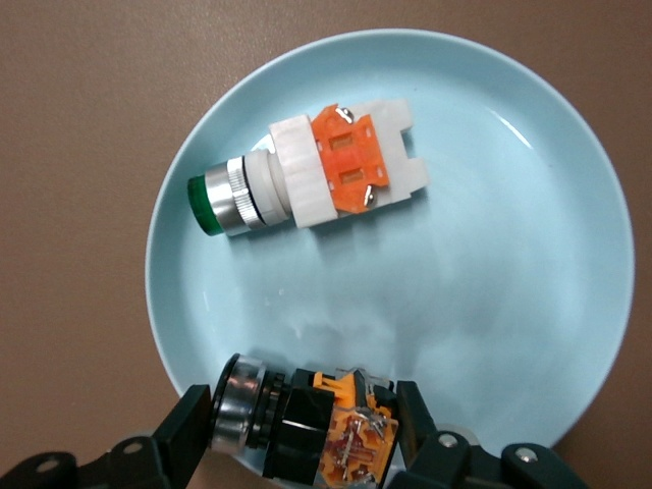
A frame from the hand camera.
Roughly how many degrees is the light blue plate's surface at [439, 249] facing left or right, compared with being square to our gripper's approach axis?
Left by 1°
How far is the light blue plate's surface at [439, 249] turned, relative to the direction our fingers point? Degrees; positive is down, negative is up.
1
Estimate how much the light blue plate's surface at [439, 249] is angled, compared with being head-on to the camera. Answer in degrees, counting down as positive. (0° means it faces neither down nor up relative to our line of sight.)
7
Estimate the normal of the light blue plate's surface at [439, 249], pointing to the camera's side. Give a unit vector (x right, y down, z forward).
[-0.02, 0.10, -0.99]
